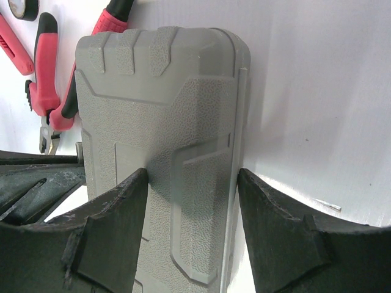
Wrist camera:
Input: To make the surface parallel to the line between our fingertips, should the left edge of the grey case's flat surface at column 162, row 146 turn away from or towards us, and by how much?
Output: turn it 34° towards us
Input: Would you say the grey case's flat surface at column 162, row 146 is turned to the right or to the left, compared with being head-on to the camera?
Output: left
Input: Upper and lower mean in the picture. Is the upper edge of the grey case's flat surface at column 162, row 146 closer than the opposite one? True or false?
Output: true
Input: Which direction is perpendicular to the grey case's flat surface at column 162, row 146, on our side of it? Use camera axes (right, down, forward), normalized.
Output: x=-0.56, y=0.23, z=-0.80
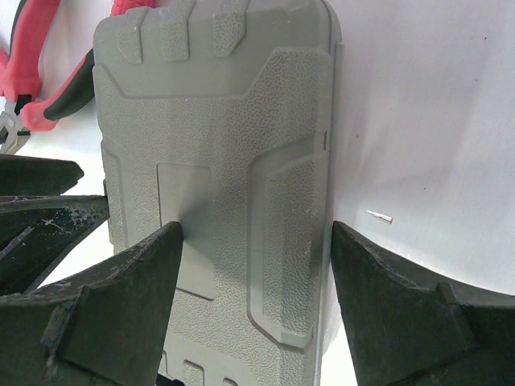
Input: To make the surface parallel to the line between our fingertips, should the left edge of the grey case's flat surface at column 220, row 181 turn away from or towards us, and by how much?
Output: turn it 25° towards us
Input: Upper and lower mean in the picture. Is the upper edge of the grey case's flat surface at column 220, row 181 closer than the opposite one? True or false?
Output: true
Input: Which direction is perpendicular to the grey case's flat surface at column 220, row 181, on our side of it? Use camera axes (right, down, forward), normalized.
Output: x=-0.42, y=0.21, z=-0.88
